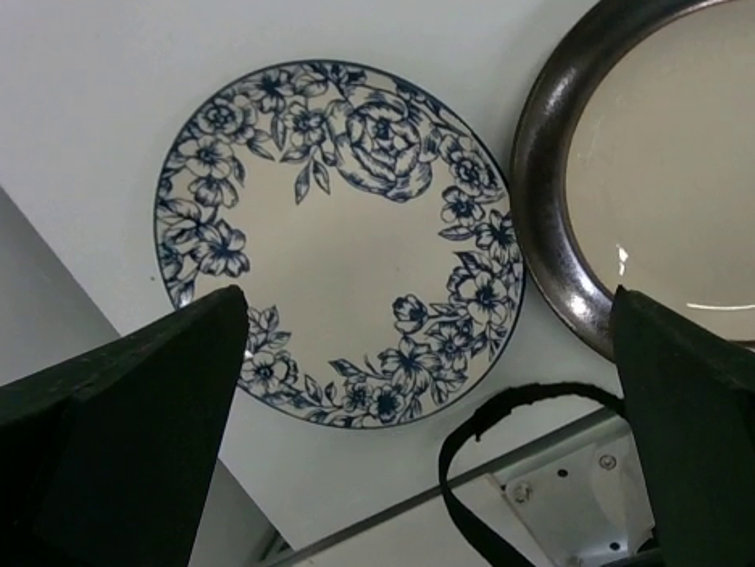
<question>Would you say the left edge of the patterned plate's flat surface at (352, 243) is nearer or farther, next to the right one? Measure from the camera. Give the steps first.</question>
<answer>Normal (right, down, forward): [-0.29, 0.38, -0.88]
Result: farther</answer>
